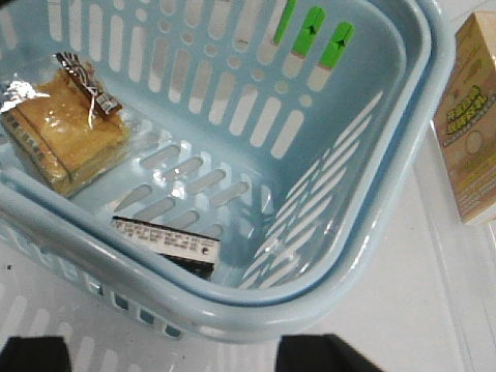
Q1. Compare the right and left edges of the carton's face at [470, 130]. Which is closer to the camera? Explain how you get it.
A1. Normal (right, down, forward): (-0.96, -0.04, -0.27)
Result: the right edge

